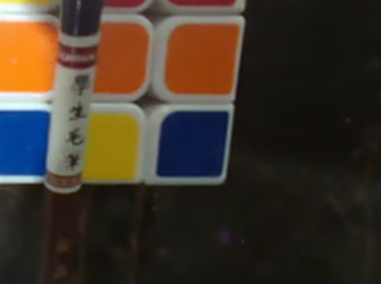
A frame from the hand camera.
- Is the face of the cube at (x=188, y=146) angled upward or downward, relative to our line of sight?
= Downward.
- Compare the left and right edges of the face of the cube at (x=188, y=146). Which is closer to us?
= The left edge.
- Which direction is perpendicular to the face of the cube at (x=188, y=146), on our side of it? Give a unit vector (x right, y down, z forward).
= [0.29, 0.21, -0.93]
